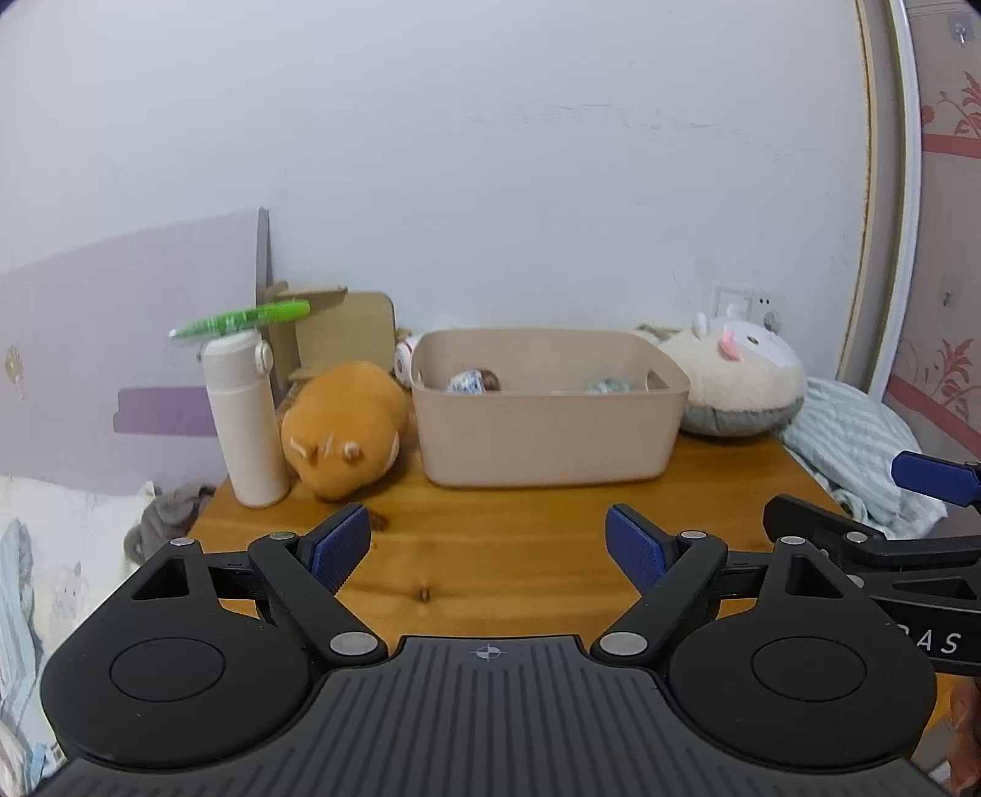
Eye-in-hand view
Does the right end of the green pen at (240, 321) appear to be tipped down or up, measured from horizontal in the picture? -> Up.
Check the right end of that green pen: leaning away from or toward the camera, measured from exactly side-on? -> Away from the camera.
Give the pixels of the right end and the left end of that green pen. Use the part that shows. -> (311, 307) and (170, 336)
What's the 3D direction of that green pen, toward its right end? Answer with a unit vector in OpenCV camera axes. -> (0.77, -0.23, 0.59)
